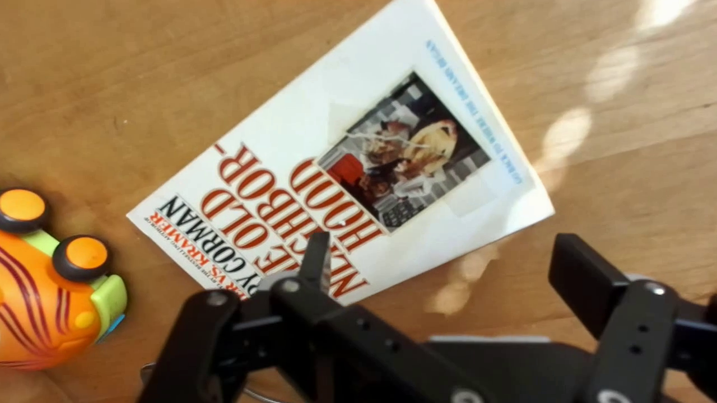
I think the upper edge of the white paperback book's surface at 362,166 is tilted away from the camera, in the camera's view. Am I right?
no
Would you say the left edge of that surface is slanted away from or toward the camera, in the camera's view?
away
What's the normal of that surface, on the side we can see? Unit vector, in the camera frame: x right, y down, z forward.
[-0.17, 0.50, -0.85]
